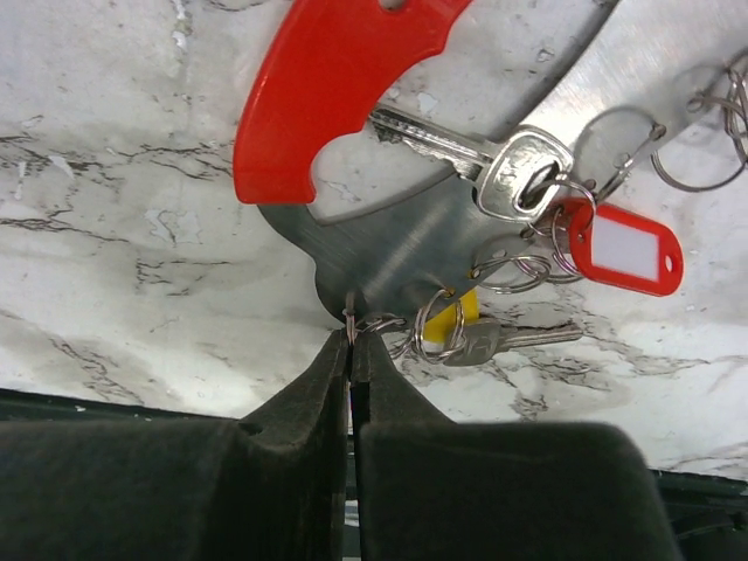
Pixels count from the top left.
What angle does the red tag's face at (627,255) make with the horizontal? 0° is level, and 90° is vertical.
38 deg.

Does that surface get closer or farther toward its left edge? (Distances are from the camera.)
Closer.

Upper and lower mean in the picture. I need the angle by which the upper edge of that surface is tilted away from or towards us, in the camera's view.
1 deg towards us.

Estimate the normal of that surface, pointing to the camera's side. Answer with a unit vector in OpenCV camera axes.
(0.32, 0.06, -0.95)

